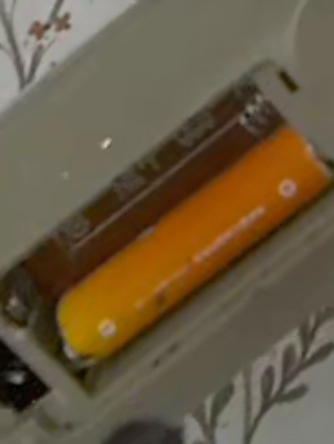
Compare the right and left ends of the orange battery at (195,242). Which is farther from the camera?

Left

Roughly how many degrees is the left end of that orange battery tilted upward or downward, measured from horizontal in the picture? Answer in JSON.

{"direction": "down", "degrees": 38}

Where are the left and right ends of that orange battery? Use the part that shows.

(64,344) and (314,148)

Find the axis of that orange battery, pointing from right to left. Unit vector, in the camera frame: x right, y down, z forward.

x=-0.76, y=0.54, z=0.37

